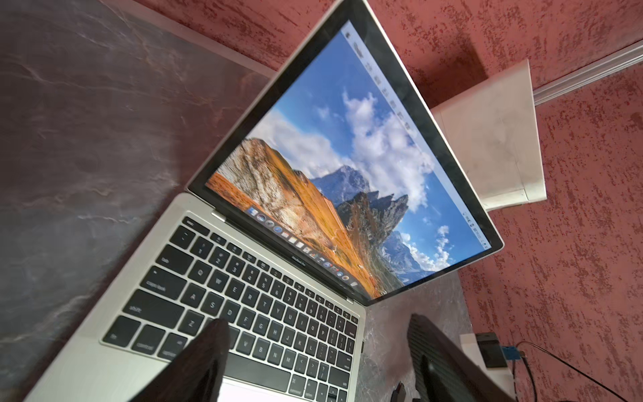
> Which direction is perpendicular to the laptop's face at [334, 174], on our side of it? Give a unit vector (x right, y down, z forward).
x=0.01, y=0.64, z=-0.77
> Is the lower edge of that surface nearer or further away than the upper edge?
Further away.
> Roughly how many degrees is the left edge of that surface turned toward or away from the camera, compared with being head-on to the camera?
Toward by 4°.
